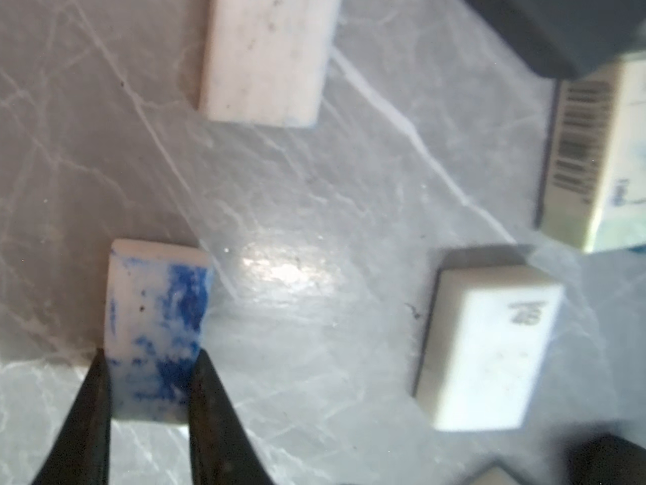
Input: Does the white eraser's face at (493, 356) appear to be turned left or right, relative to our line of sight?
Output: Right
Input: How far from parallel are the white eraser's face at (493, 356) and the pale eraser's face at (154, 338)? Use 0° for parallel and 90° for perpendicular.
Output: 7 deg
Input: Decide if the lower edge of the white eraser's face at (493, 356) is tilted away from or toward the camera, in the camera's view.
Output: Away
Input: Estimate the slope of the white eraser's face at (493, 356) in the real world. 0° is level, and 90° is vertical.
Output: 1 deg
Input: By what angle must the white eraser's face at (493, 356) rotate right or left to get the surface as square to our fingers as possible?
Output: Turn it right by 1 deg
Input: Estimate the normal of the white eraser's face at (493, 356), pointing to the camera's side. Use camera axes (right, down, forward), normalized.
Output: (0.40, 0.45, -0.80)
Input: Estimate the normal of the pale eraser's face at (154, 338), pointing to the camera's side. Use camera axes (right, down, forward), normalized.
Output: (0.41, 0.34, -0.85)
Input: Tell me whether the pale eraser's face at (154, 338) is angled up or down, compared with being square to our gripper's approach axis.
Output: Up
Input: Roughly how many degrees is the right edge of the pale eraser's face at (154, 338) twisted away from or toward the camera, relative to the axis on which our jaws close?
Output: Toward by 2 deg
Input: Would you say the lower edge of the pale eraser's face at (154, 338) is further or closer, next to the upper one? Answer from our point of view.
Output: Further
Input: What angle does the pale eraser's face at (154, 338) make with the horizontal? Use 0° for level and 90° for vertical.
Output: 7 deg
